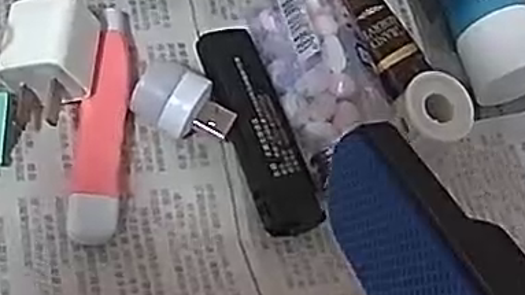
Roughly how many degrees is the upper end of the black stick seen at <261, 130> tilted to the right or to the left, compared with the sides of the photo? 21 degrees left
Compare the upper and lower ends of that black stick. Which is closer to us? lower
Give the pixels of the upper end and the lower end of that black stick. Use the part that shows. <219, 26> and <301, 235>
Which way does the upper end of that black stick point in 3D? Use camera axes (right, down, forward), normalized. [-0.36, -0.89, 0.29]
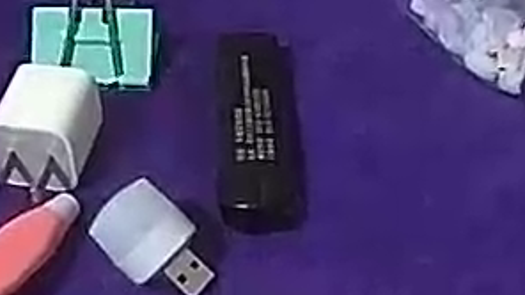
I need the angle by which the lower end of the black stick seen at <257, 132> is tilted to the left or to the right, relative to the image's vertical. 3 degrees right
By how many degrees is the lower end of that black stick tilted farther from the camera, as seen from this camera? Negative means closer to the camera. -44
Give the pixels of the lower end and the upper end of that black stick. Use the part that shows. <262, 233> and <252, 32>
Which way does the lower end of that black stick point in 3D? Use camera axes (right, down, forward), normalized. [0.04, 0.73, -0.68]
